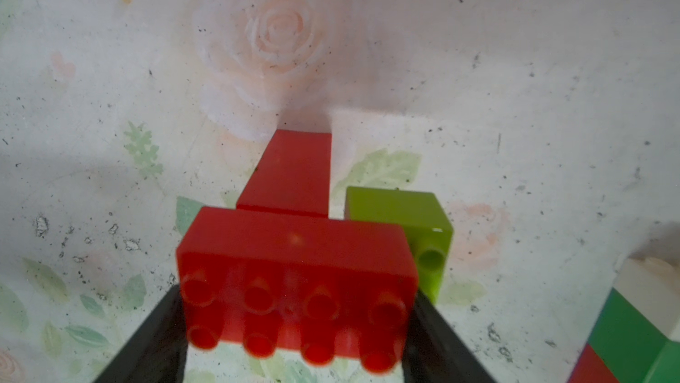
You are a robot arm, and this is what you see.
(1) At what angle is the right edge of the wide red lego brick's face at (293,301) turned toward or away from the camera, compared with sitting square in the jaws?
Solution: toward by 5°
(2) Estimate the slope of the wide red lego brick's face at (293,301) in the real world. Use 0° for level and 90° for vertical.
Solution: 6°
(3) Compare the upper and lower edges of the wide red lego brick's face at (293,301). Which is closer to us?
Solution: upper
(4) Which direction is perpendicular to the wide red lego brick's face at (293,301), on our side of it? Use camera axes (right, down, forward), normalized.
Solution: x=0.05, y=0.39, z=-0.92
